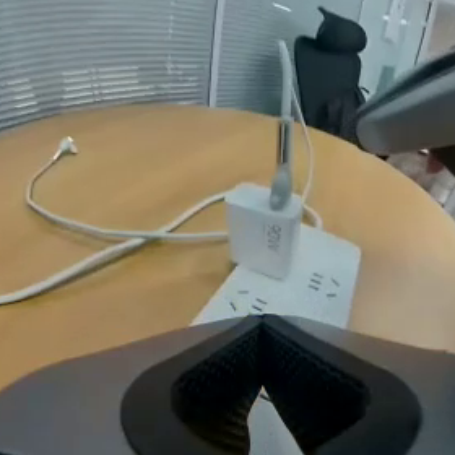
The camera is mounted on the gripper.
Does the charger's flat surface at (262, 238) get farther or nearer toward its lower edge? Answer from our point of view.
farther
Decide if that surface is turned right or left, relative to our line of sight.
left
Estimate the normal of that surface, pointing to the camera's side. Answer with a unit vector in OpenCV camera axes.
(-0.47, 0.55, -0.69)
